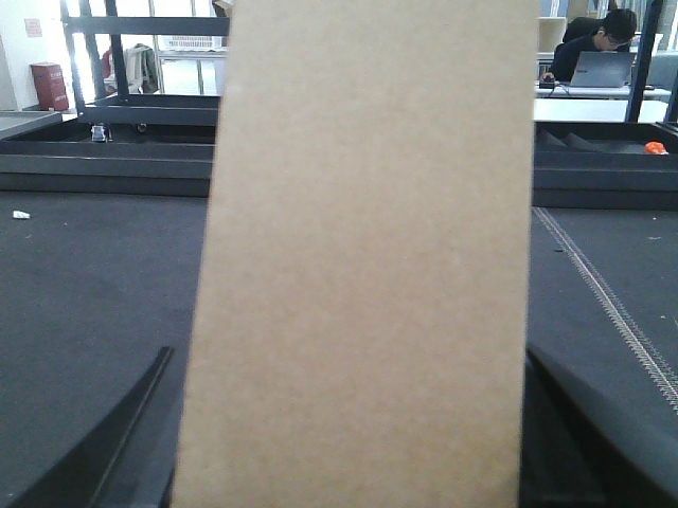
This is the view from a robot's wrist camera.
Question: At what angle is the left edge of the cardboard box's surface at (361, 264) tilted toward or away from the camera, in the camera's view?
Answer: 0 degrees

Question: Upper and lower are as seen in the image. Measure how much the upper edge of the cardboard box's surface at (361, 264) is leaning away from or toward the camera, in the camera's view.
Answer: 2 degrees away

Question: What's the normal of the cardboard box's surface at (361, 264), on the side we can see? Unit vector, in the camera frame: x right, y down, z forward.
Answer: x=-0.04, y=-0.06, z=-1.00

